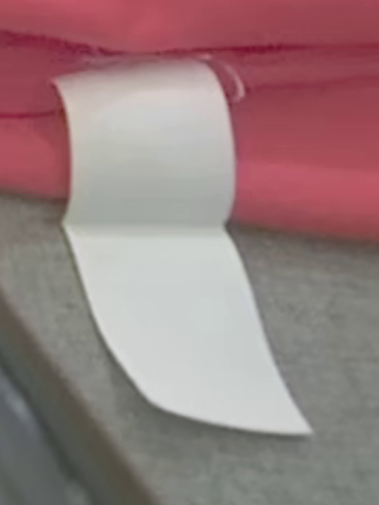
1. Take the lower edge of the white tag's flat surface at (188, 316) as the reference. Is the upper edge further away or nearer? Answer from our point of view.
Further away
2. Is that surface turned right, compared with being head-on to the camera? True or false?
True
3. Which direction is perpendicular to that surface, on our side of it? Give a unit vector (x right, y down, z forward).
x=0.42, y=-0.55, z=-0.73
